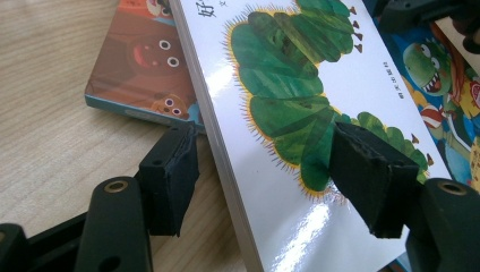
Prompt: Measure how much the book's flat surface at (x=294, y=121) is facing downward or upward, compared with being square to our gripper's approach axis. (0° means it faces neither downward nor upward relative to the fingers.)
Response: 38° upward

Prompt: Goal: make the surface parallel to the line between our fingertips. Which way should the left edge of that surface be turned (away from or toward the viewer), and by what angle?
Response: turn it 22° away from the viewer

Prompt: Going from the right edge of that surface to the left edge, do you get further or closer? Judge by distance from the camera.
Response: closer

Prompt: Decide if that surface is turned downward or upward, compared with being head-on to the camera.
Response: upward

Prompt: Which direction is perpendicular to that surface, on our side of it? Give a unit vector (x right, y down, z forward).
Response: [0.37, -0.32, -0.87]

